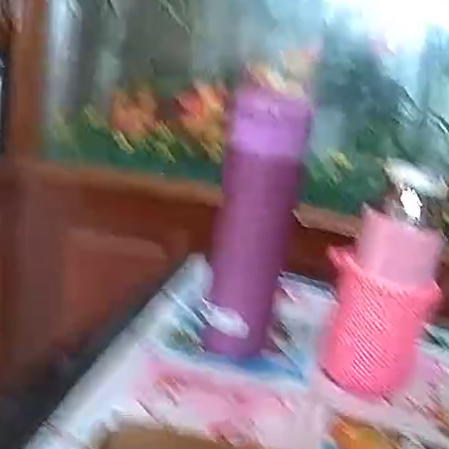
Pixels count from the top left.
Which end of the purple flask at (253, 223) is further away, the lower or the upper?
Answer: The lower end
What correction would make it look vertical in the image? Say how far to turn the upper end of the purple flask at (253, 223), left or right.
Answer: Turn it left by 9°
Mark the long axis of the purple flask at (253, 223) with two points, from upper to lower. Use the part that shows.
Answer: (272, 90) and (230, 357)
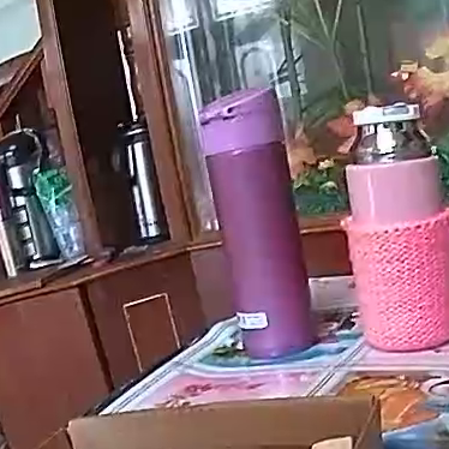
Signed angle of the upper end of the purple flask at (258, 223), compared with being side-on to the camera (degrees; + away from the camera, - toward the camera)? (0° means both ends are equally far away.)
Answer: -5
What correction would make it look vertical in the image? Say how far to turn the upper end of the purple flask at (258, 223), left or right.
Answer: Turn it right by 10°
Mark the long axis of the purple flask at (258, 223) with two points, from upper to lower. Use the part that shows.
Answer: (235, 91) and (283, 356)
